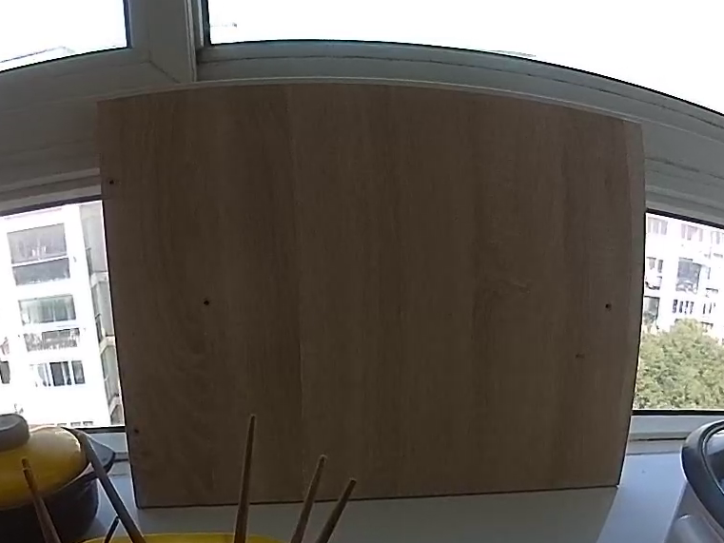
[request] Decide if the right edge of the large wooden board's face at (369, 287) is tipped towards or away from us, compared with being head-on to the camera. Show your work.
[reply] Normal (right, down, forward): x=0.18, y=0.06, z=-0.98
Result: Away from us
